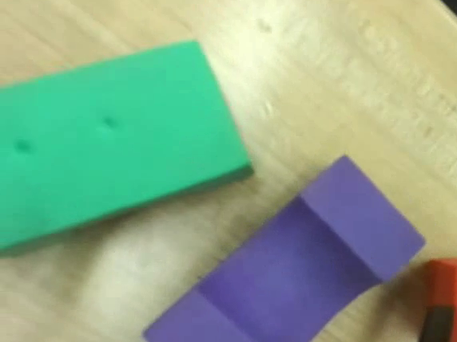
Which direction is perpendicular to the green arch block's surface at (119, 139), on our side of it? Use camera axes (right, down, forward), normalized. x=-0.10, y=-0.05, z=-0.99
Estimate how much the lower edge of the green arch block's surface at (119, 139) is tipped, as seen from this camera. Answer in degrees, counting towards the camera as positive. 5
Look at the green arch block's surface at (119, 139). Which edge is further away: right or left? the left edge
